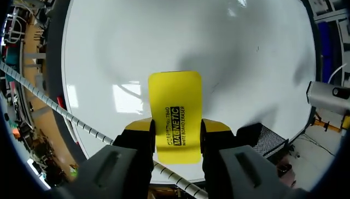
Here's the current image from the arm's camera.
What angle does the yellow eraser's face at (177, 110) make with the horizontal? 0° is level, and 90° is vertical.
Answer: 8°
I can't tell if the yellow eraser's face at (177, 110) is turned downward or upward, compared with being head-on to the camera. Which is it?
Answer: downward
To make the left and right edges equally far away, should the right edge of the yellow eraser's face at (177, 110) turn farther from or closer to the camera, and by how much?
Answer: turn it farther from the camera by 3°
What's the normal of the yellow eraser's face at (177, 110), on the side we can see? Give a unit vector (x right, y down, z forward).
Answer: (-0.07, 0.18, -0.98)
